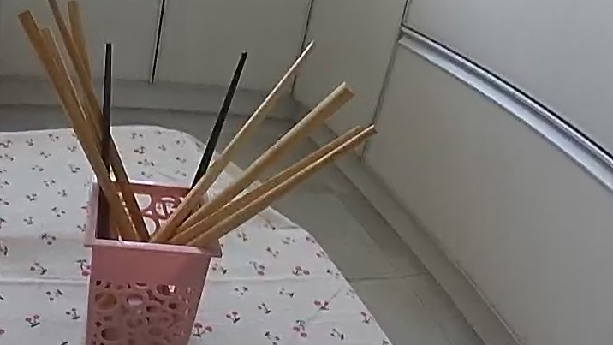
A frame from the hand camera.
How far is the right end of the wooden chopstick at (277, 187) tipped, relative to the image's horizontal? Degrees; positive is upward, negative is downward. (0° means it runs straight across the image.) 33
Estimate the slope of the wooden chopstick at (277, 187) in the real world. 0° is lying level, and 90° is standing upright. 55 degrees
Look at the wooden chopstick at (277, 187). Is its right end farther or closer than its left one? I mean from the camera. Closer
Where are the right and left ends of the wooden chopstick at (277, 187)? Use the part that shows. (372, 124) and (181, 250)
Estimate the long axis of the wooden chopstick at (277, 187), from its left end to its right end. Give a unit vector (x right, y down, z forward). [0.77, -0.50, -0.40]
